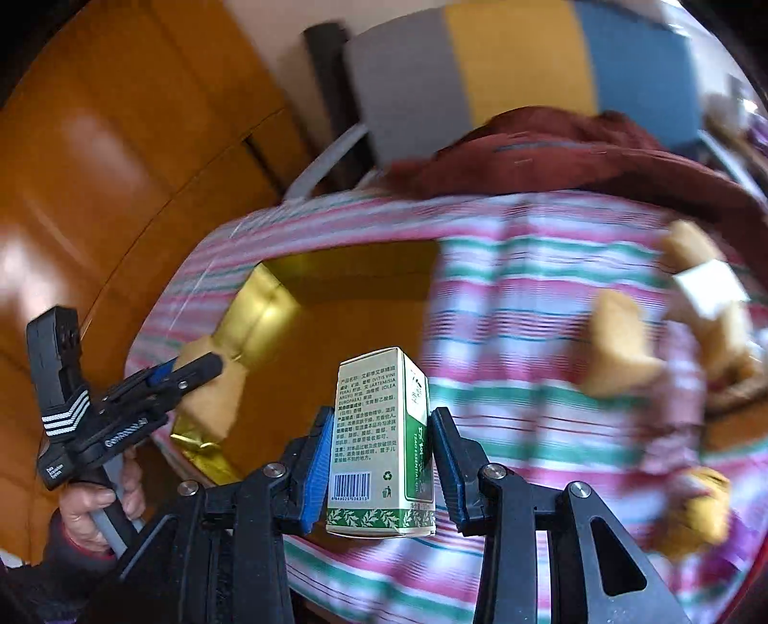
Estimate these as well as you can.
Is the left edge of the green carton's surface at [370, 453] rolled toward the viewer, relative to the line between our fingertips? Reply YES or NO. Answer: NO
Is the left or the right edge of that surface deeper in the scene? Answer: The left edge.
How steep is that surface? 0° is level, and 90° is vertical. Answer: 7 degrees.
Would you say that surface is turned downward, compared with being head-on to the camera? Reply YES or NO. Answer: NO
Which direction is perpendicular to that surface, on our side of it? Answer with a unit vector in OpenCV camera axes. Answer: x=-0.46, y=-0.59, z=-0.66
